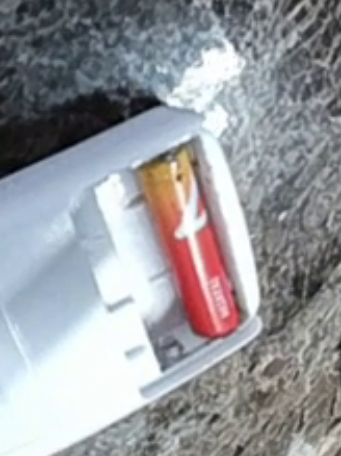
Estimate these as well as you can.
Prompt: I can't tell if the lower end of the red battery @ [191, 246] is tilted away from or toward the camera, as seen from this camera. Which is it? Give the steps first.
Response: Ends: lower [222, 336]; upper [160, 155]
Axis, upper to lower (right, down, forward): x=0.28, y=0.79, z=0.55
Result: Away from the camera.

